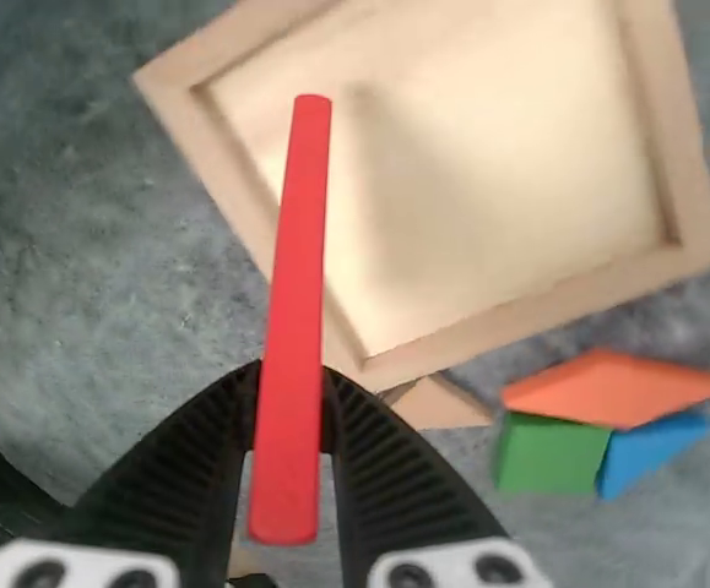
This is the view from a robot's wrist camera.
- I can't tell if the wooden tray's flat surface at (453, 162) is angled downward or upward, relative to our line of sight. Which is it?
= Downward.
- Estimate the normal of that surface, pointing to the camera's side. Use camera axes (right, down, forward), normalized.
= x=-0.01, y=0.48, z=-0.88
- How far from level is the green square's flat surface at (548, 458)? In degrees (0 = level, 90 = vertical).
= 0 deg.
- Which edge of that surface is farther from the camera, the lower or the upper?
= The lower edge.
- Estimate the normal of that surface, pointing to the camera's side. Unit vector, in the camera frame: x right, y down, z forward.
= x=0.00, y=0.49, z=-0.87
